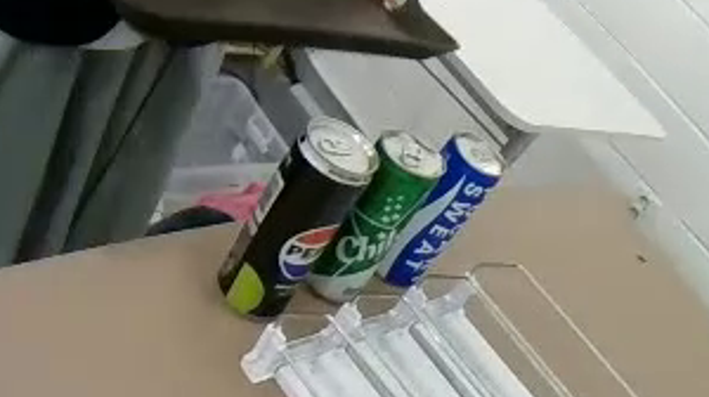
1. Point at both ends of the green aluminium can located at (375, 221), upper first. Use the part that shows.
(424, 143) and (328, 301)
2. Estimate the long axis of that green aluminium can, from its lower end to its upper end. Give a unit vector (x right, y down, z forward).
x=0.44, y=-0.75, z=-0.50
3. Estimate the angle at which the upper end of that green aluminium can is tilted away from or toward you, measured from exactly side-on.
toward by 31 deg
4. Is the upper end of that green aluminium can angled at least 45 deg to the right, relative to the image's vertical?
no
